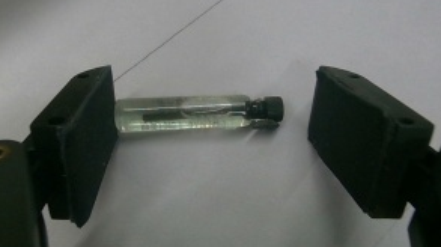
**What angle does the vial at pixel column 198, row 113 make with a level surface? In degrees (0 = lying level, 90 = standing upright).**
3°

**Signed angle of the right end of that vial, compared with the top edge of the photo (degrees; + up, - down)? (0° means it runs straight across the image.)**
1

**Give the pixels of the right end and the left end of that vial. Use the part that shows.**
column 283, row 111 and column 115, row 115

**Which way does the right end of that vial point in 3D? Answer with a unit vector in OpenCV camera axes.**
(1.00, -0.03, 0.05)

